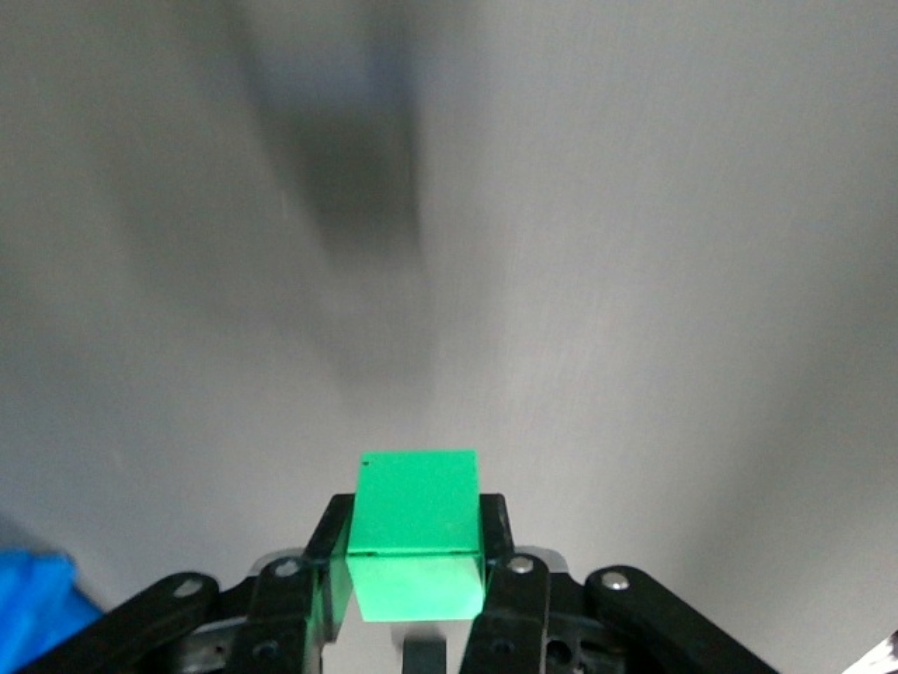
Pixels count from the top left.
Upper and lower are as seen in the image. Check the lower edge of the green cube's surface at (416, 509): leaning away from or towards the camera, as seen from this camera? towards the camera
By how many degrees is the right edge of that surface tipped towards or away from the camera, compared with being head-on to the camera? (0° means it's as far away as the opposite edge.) 6° towards the camera
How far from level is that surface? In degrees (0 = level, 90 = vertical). 85°
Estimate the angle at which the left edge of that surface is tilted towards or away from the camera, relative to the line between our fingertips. 1° away from the camera
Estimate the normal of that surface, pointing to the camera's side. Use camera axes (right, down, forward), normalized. [-0.04, -0.82, -0.57]
